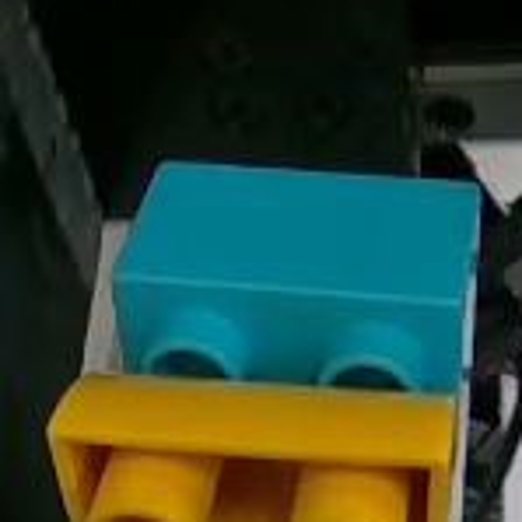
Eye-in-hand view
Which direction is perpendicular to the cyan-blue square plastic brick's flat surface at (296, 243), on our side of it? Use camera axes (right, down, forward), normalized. [-0.06, -0.79, -0.61]
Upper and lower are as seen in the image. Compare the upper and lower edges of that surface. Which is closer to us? The lower edge
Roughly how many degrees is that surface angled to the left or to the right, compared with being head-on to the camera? 4 deg to the left
